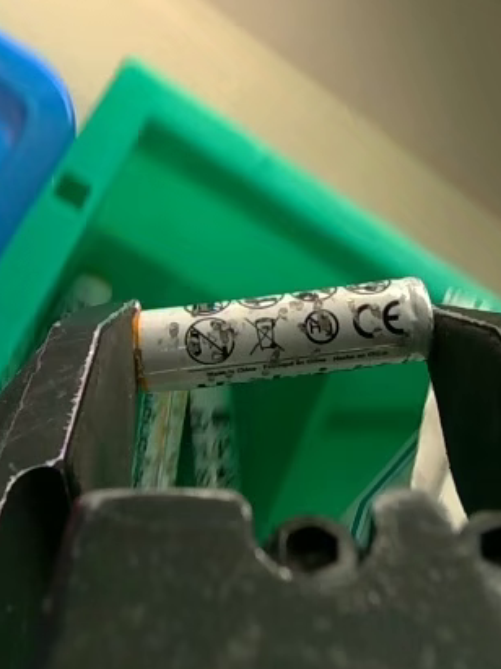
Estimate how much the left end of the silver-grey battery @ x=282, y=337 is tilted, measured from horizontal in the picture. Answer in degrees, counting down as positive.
7
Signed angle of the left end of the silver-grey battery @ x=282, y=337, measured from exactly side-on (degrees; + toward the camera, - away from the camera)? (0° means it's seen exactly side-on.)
0
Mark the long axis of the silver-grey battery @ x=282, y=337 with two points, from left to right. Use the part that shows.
x=136, y=356 and x=433, y=317
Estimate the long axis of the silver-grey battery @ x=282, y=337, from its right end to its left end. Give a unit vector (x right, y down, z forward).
(-0.99, 0.13, 0.05)
